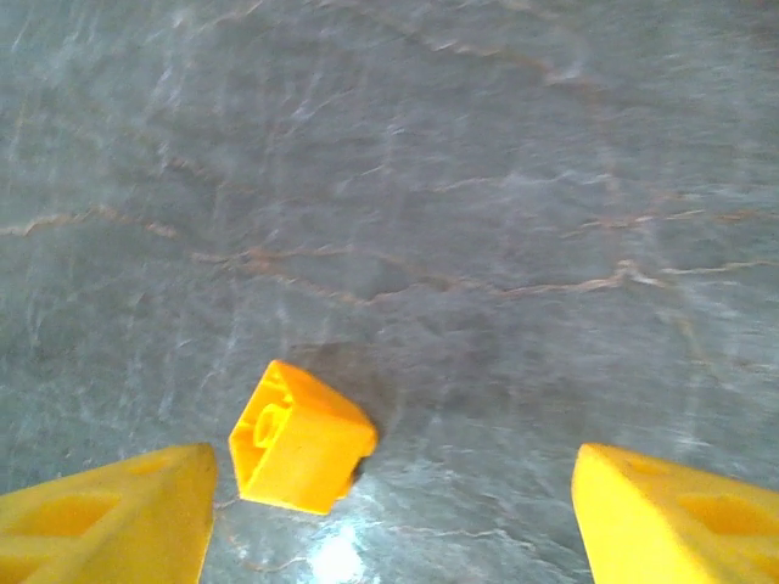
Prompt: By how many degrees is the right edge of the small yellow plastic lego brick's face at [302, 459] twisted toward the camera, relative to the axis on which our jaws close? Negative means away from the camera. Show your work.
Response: Normal (right, down, forward): x=0.41, y=0.29, z=-0.87
Line between the fingertips: x=1.00, y=0.00, z=-0.01
Result: -25

